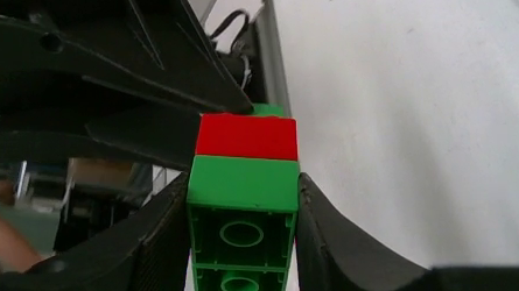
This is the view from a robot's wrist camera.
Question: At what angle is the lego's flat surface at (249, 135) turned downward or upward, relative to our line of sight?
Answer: upward by 45 deg

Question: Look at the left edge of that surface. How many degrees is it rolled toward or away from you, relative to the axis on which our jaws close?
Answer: toward me by 1 deg

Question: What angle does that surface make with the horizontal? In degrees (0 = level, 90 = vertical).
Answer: 65 deg

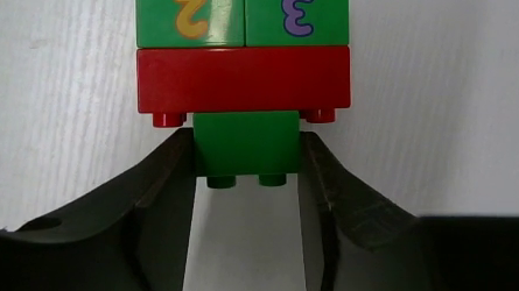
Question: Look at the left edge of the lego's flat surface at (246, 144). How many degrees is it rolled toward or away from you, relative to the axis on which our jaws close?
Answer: toward me by 6 deg

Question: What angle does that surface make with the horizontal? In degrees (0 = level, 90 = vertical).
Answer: 1 deg

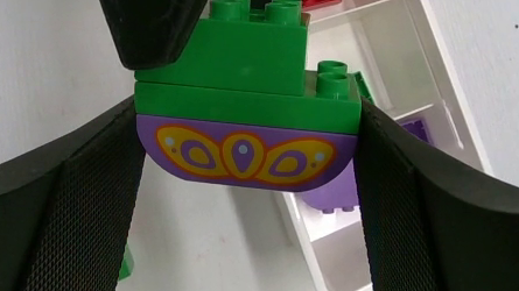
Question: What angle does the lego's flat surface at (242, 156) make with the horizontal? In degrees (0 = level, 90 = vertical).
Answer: 34 deg

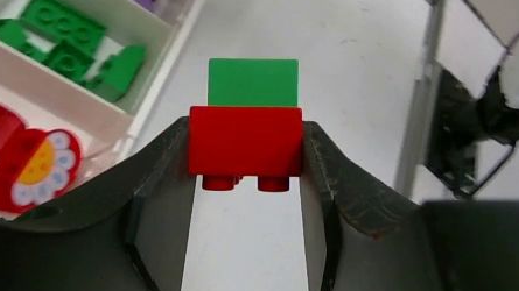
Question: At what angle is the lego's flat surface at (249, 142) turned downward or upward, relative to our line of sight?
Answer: downward by 1 deg

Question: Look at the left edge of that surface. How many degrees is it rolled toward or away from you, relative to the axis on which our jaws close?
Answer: away from me by 3 deg

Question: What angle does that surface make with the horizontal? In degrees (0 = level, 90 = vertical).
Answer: 42 deg

